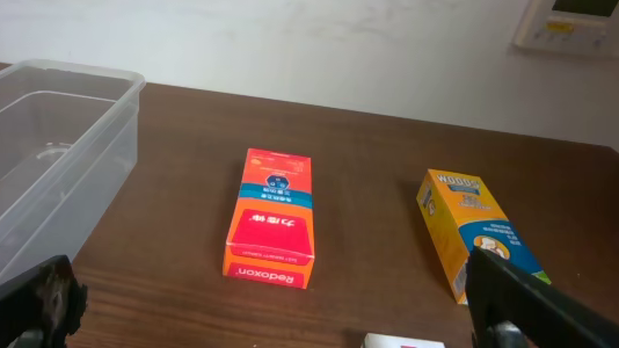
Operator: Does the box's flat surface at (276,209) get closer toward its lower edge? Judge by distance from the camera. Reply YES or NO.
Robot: YES
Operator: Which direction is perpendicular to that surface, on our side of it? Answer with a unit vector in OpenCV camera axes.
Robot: (0.20, -0.82, -0.54)
